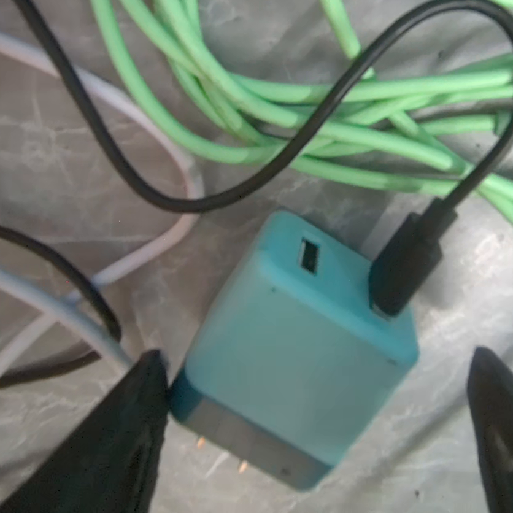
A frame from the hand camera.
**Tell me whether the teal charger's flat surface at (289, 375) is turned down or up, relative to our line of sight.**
Down

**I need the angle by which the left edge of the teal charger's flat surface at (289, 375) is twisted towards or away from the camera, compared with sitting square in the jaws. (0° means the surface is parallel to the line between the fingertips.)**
3° away

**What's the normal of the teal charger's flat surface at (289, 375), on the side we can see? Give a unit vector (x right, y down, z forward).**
[-0.18, 0.50, -0.85]

